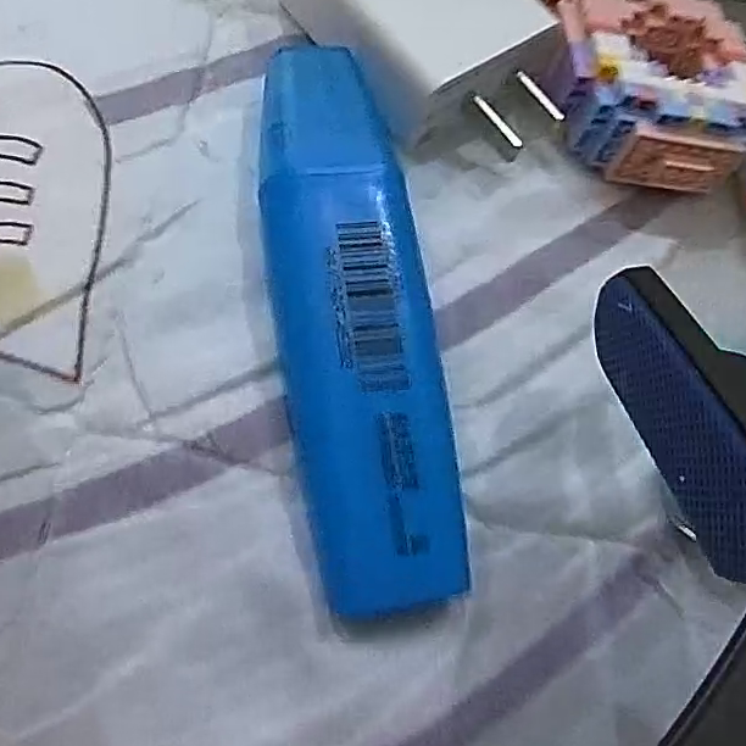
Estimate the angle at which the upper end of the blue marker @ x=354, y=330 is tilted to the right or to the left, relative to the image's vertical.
9° left.
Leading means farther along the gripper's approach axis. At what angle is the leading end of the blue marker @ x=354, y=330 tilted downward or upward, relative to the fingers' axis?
37° up.
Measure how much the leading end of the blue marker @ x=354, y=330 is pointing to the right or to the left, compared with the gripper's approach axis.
8° left.
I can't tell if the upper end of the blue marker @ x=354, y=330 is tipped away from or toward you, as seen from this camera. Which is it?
Away.
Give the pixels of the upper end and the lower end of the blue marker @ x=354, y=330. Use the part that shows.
x=305, y=43 and x=400, y=613
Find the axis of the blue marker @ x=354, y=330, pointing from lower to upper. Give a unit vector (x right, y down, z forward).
[-0.17, -0.96, 0.22]
